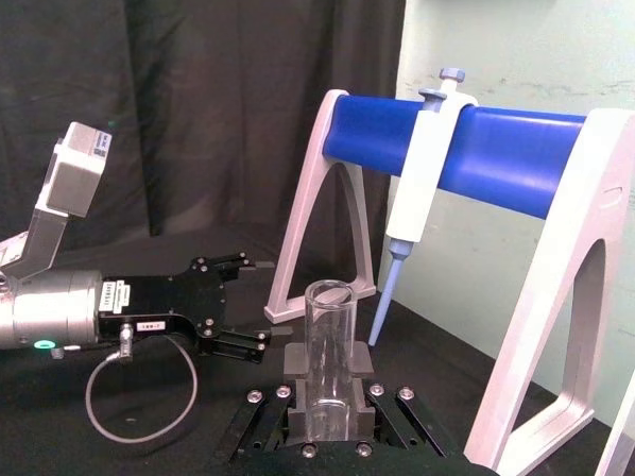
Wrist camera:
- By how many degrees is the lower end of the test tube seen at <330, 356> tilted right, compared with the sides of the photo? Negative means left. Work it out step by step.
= Ends: lower <331, 440>; upper <328, 279>
Result: 1
